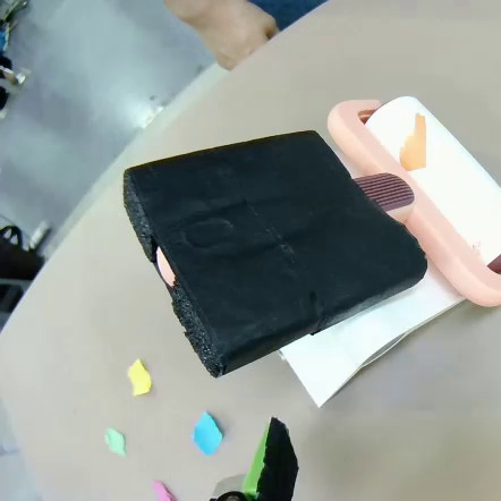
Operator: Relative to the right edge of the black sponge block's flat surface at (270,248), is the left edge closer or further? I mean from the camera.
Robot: Closer
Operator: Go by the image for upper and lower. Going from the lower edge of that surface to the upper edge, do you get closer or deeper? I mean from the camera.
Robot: Deeper
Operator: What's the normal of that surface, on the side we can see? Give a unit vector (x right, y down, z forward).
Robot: (0.17, -0.54, -0.83)
